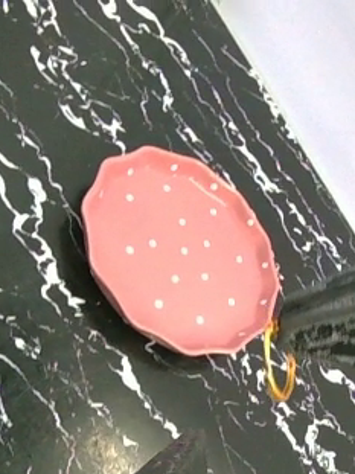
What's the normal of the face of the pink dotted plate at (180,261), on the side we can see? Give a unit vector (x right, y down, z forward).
x=0.52, y=-0.44, z=-0.73
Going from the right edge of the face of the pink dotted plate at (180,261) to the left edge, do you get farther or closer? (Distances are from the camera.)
Closer
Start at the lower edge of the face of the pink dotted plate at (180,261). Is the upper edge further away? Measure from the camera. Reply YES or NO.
YES
